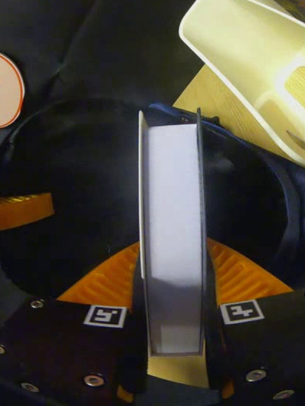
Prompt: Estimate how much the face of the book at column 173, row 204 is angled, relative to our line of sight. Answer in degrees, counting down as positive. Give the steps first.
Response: Normal (right, down, forward): (-0.20, -0.05, -0.98)
Result: -2

